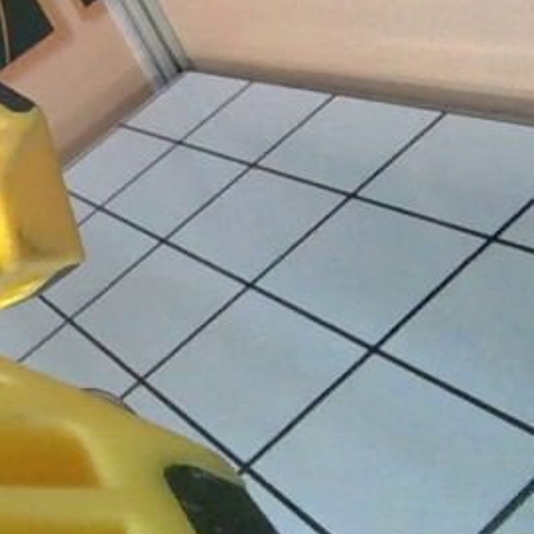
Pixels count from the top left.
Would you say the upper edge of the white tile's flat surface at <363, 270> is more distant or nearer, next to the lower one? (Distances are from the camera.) more distant
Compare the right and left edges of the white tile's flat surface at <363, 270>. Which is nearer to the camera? the right edge
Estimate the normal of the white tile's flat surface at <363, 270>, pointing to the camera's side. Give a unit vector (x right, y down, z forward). [-0.35, -0.70, -0.62]
